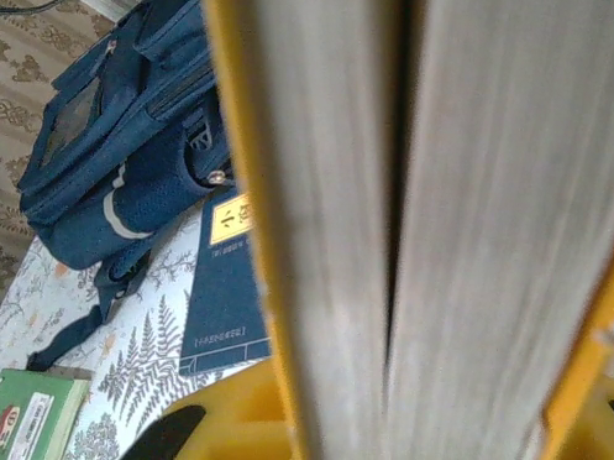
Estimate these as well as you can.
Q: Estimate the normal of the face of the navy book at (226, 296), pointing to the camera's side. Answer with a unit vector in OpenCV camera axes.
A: x=-0.70, y=-0.31, z=-0.64
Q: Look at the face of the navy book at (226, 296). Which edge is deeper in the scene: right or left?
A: Left.
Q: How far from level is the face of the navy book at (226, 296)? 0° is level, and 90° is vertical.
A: 2 degrees.
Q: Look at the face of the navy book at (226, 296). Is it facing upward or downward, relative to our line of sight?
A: Up.
